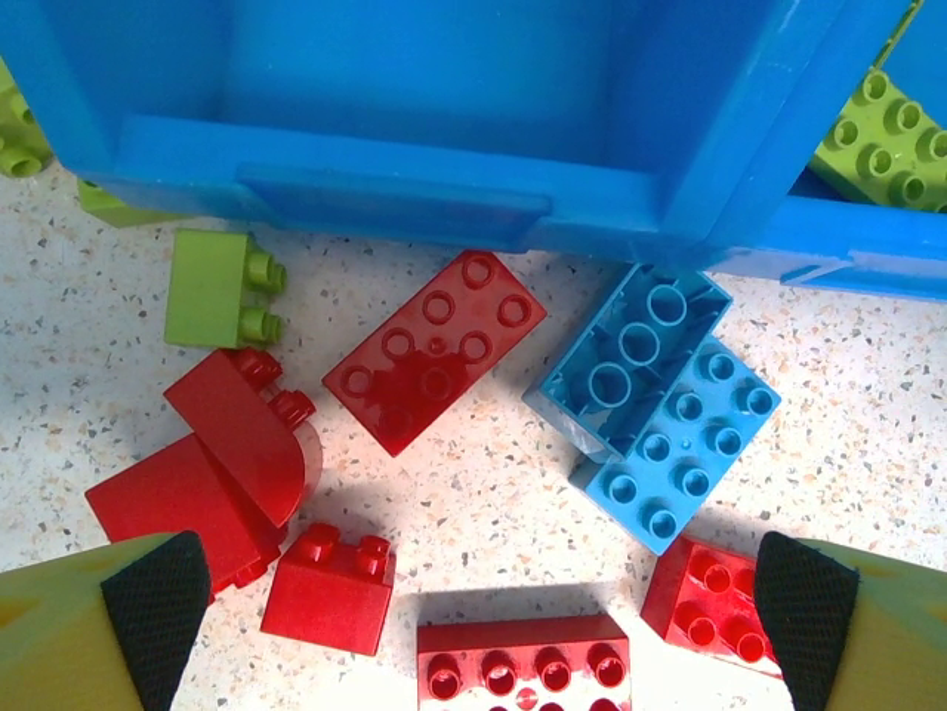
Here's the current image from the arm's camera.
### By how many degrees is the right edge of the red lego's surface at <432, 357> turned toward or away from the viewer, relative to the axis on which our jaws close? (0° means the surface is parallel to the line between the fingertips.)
away by 5 deg

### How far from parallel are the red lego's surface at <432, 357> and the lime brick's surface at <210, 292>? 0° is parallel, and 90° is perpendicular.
3 deg

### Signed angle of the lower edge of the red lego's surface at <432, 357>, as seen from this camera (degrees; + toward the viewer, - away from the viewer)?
5

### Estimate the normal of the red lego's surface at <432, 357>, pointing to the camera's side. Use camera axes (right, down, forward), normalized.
[0.07, -0.09, -0.99]

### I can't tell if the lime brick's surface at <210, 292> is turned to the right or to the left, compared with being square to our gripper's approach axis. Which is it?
right

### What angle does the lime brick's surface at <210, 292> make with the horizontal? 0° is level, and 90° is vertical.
1 deg

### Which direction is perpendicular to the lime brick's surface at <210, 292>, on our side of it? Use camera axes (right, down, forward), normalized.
[0.10, -0.06, -0.99]

